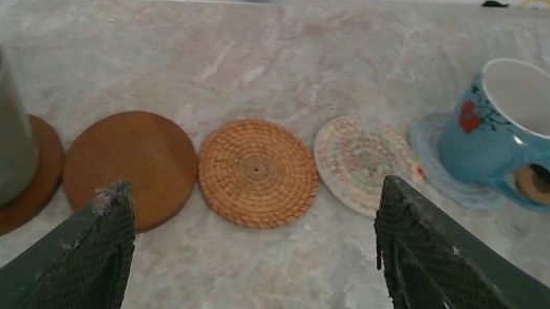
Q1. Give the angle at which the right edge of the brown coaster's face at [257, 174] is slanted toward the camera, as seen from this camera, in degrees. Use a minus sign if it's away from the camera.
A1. -11

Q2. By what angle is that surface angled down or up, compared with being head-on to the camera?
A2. Up by 30°.

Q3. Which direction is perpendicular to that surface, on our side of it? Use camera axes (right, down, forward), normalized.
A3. x=0.20, y=-0.53, z=-0.82

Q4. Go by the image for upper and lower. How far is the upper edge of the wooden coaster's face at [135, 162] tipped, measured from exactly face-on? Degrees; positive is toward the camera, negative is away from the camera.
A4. -30

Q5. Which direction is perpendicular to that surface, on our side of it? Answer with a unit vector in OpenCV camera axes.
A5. x=0.20, y=-0.52, z=-0.83

